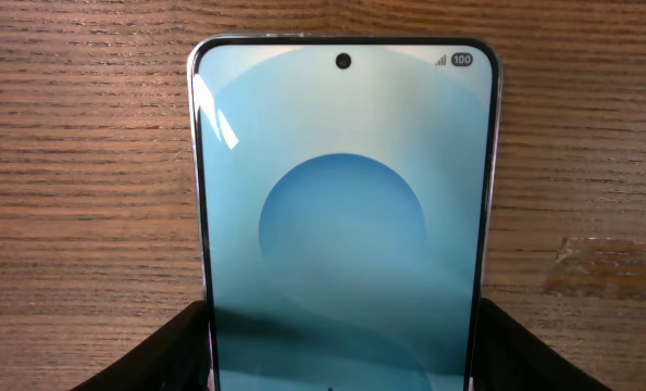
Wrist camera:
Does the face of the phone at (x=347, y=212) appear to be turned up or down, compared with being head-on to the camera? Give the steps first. Normal (right, down, forward): [-0.05, 0.21, -0.98]
Result: Down.
